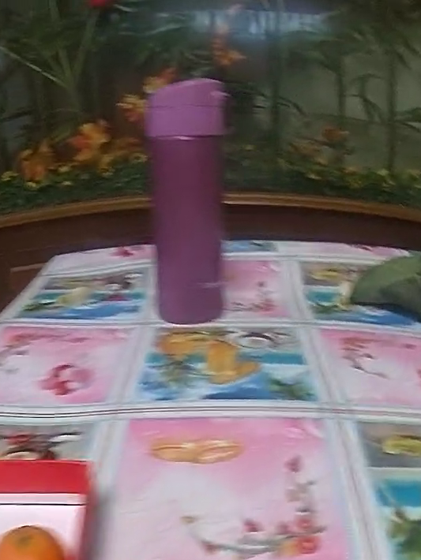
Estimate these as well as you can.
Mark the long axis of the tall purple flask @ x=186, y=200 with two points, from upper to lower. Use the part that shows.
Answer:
x=179, y=80 and x=193, y=323
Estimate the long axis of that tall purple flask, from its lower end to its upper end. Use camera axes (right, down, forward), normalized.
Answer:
[-0.03, -0.94, -0.33]
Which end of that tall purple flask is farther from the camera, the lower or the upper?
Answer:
Lower.
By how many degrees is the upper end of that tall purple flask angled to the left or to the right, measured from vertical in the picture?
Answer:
3 deg left.
